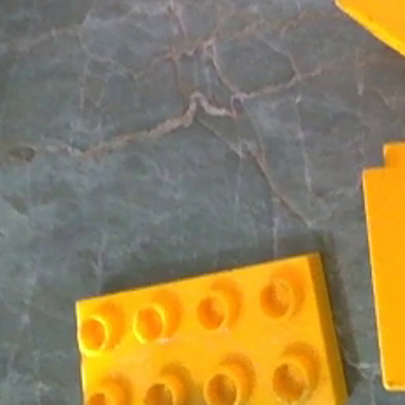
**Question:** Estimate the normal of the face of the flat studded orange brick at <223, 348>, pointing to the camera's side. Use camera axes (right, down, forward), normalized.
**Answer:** [-0.46, -0.01, -0.89]

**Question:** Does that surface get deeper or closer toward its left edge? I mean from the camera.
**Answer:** Deeper.

